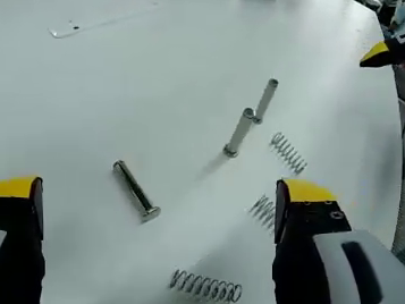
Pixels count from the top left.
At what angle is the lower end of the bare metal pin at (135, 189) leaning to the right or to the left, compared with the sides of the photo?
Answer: 33 deg right
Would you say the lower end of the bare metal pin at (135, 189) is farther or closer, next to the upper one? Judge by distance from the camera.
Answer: closer
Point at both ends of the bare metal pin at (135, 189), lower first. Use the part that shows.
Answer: (154, 217) and (117, 160)
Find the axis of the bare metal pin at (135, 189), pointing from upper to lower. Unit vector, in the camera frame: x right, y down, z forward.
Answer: x=0.63, y=0.70, z=-0.32
